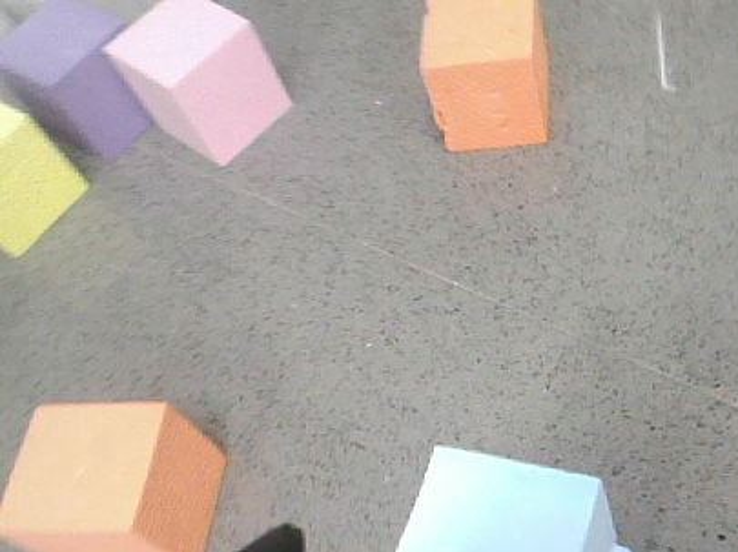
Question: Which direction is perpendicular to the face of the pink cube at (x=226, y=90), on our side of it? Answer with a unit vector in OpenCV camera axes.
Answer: [0.67, 0.47, -0.57]

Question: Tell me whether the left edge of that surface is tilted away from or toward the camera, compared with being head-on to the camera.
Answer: toward

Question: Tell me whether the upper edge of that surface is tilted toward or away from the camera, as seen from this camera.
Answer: toward

